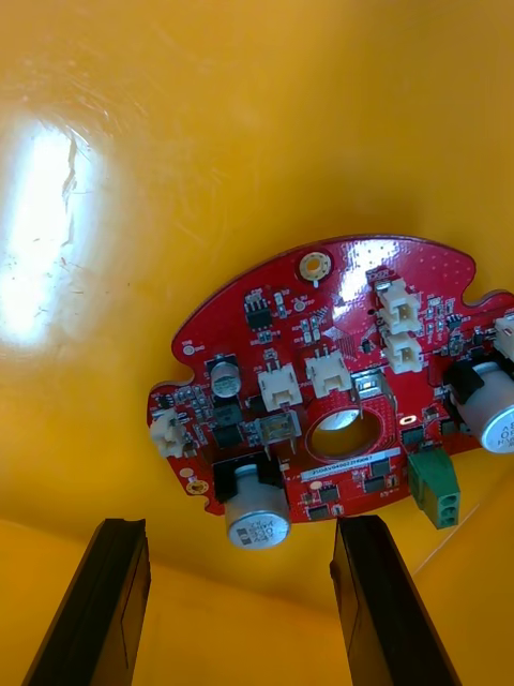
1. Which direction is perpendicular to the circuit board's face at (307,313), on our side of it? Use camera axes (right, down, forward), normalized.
(0.13, 0.55, -0.82)
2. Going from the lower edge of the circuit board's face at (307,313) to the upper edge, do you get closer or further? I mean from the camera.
Closer
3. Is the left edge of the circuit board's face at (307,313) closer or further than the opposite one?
Closer
